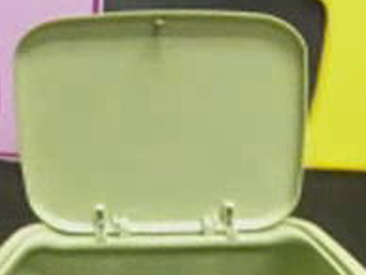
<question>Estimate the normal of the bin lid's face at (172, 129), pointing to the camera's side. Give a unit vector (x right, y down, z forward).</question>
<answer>x=0.11, y=0.18, z=-0.98</answer>
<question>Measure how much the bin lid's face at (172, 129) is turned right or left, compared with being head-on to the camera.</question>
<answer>Right by 5°.</answer>
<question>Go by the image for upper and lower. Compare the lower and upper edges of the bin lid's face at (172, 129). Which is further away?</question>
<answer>Lower.</answer>
